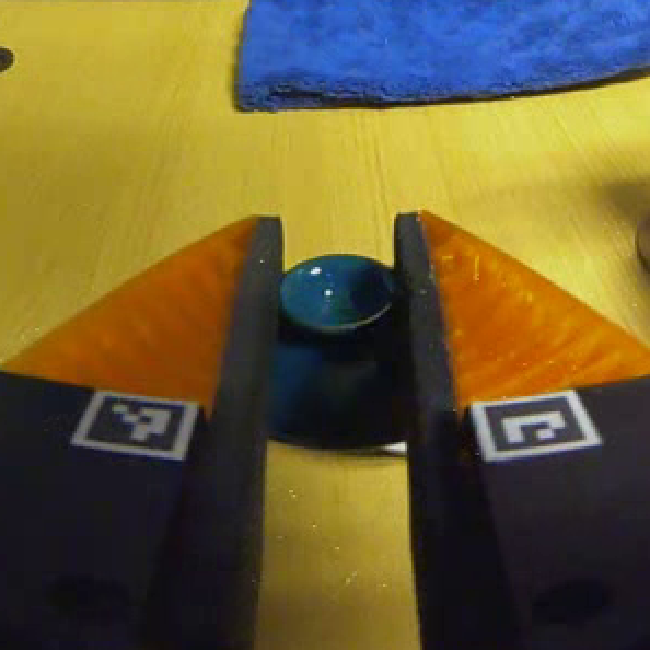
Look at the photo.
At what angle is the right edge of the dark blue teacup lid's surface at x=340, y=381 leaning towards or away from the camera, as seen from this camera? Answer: 1 degree away
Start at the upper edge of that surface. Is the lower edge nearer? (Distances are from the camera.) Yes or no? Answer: yes
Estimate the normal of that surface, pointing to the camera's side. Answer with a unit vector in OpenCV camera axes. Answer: [0.00, -0.47, -0.88]
